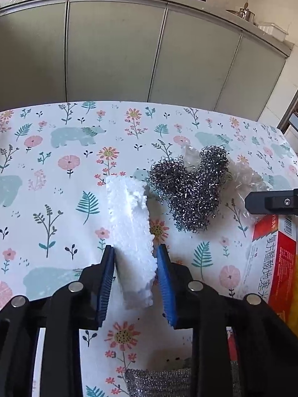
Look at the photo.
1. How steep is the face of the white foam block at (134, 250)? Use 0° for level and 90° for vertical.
11°
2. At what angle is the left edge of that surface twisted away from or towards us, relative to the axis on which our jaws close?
3° away
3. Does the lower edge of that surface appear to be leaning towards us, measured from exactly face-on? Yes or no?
yes
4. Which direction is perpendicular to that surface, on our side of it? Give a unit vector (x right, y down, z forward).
x=0.01, y=-0.56, z=-0.83
